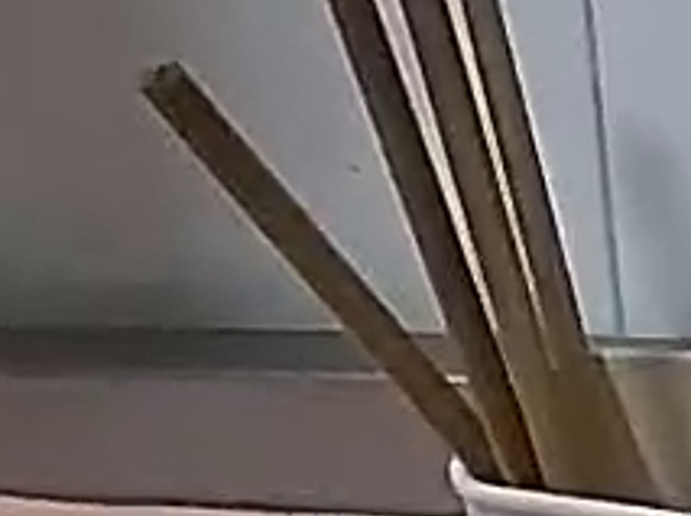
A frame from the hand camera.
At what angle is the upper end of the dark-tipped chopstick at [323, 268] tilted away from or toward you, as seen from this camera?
21° toward

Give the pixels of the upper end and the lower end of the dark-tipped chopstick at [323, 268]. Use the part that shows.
[153, 68] and [495, 468]

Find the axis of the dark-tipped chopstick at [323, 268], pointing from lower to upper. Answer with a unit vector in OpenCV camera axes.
[-0.61, -0.71, -0.35]

